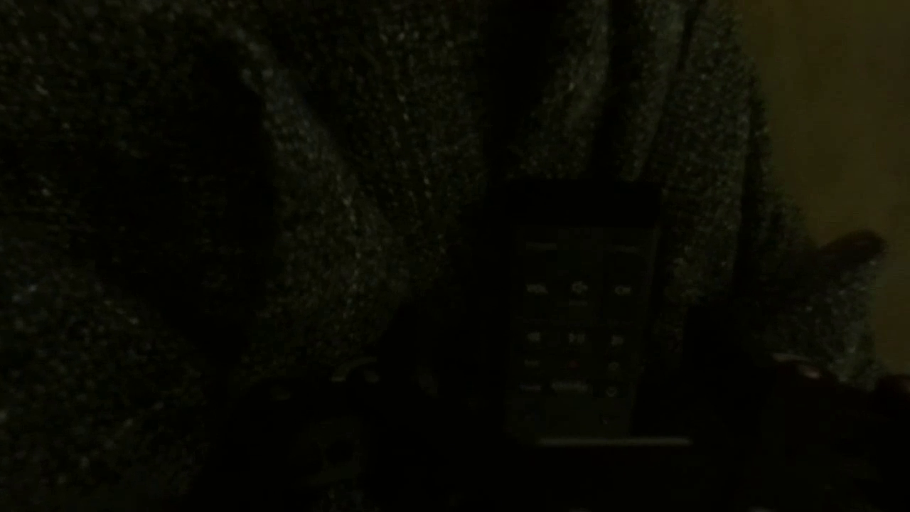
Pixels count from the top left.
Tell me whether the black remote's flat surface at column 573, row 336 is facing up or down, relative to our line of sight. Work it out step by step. Normal (right, down, forward): [0.00, 0.20, -0.98]
Result: down
